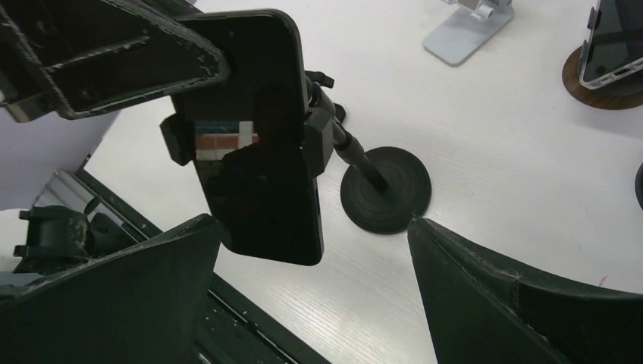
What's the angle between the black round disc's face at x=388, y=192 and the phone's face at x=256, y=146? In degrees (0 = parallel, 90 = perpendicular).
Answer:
50 deg
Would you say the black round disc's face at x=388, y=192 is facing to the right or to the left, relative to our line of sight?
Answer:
to the left
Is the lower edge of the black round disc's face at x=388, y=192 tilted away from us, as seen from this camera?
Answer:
no
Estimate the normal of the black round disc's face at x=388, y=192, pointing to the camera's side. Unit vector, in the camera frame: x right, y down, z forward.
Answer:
[-0.33, -0.31, -0.89]
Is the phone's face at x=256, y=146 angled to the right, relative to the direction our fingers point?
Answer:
no
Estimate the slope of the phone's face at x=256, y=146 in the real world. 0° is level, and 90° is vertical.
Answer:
51 deg
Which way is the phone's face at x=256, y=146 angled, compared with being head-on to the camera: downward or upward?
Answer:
downward
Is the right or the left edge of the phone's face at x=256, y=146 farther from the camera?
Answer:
the left edge
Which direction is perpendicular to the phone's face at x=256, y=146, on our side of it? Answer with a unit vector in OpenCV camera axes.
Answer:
[-0.26, 0.53, -0.81]
